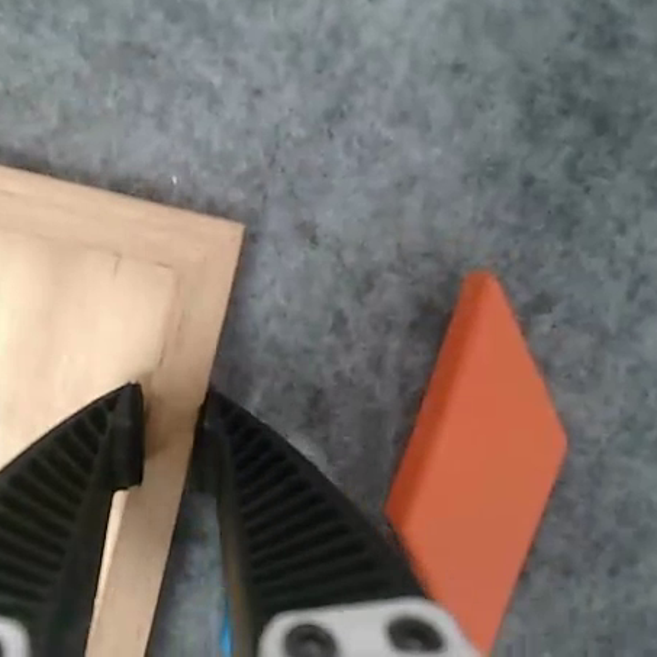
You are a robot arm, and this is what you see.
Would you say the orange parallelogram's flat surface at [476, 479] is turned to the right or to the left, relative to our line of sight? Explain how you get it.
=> Normal (right, down, forward): (0.27, 0.16, -0.95)
Result: to the right
